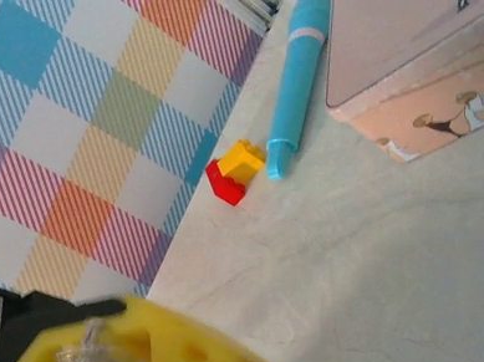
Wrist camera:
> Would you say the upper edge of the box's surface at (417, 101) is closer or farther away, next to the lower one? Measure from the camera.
closer
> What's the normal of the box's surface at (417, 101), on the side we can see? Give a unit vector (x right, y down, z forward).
(-0.07, 0.79, -0.62)
